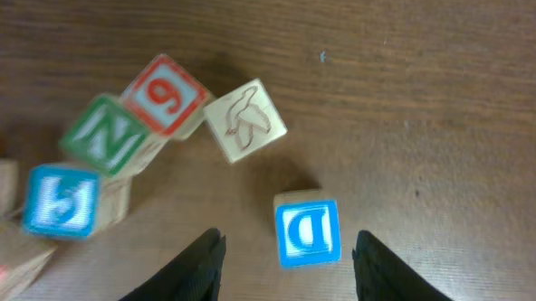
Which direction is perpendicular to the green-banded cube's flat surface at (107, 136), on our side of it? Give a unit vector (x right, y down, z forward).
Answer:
x=0.00, y=0.04, z=-1.00
